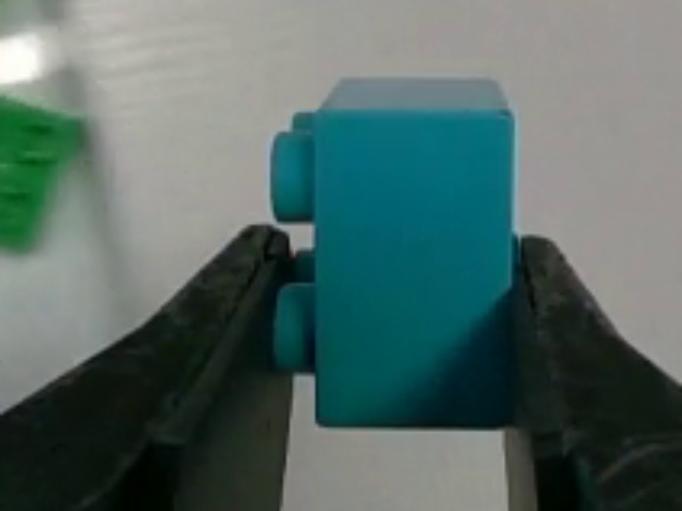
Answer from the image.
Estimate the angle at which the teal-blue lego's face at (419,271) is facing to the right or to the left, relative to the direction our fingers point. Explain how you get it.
Normal (right, down, forward): [0.00, 0.28, -0.96]
Fingers: [0.06, -0.84, 0.55]
Result: 7° to the right
